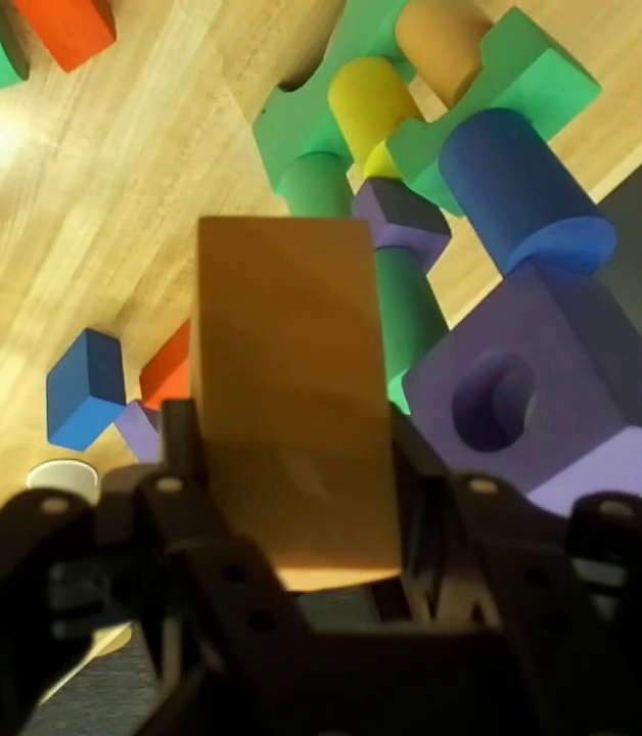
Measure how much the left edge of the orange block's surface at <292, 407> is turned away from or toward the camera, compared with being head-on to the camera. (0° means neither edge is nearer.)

12 degrees toward

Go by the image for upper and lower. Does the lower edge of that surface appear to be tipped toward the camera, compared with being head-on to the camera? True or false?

true

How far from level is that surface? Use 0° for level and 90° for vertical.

72 degrees

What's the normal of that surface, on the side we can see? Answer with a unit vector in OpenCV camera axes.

(0.23, -0.37, -0.90)

